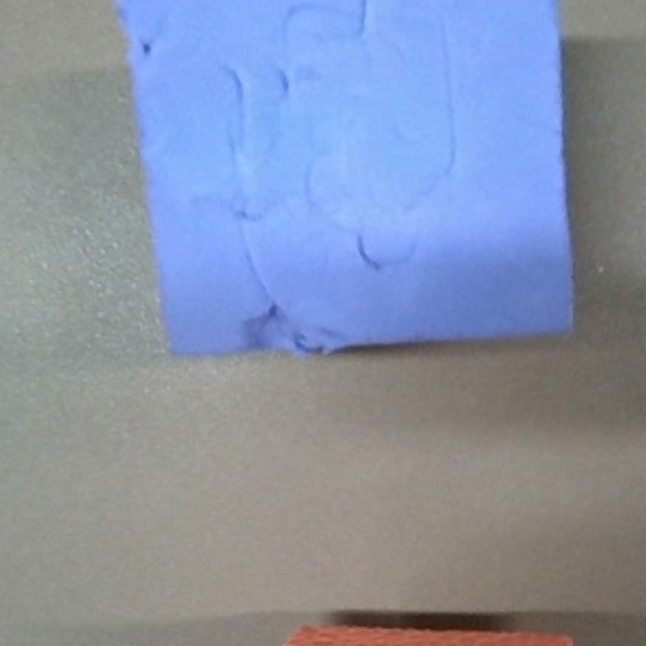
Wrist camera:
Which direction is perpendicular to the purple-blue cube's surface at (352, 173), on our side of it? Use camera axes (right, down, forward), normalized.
(-0.16, 0.02, -0.99)
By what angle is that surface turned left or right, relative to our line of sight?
Left by 7°
